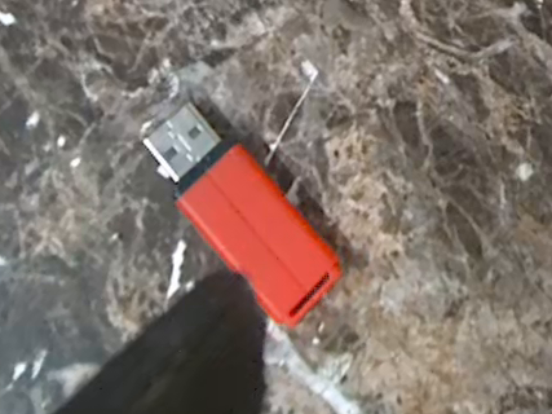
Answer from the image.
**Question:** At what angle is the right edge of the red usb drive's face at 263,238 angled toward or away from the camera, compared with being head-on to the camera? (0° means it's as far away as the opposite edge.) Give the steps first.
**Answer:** Normal (right, down, forward): (-0.04, -0.02, -1.00)
Result: 3 deg toward the camera.

